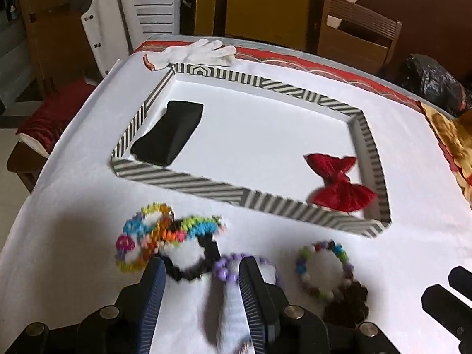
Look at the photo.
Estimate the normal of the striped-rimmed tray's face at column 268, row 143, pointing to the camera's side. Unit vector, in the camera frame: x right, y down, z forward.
x=0.16, y=-0.60, z=-0.78
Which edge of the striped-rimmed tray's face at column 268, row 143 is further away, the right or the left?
the right edge
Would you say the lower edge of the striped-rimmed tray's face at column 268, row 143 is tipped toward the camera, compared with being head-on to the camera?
yep
